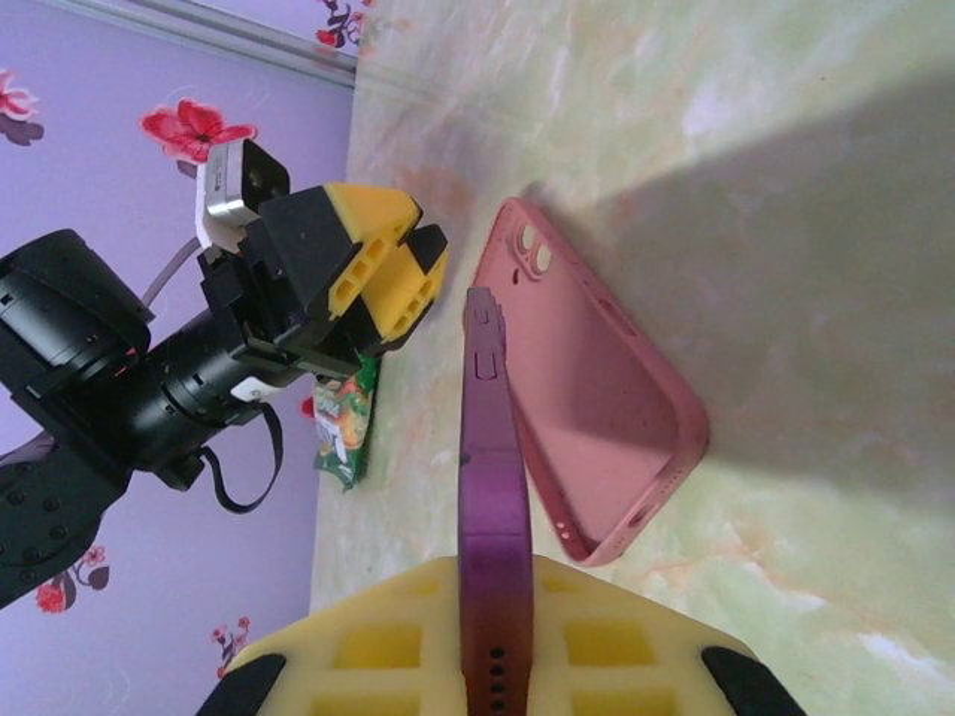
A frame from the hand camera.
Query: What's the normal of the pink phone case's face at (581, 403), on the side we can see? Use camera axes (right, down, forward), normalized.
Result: [-0.89, -0.08, -0.45]
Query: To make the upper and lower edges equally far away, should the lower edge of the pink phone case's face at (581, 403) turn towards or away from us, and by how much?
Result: turn it away from us by 4 deg
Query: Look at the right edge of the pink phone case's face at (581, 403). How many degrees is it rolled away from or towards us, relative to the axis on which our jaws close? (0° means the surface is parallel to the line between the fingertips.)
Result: towards by 61 deg
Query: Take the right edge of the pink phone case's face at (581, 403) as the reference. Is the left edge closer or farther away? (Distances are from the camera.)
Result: farther away
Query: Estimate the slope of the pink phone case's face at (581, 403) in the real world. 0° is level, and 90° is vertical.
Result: 1 deg
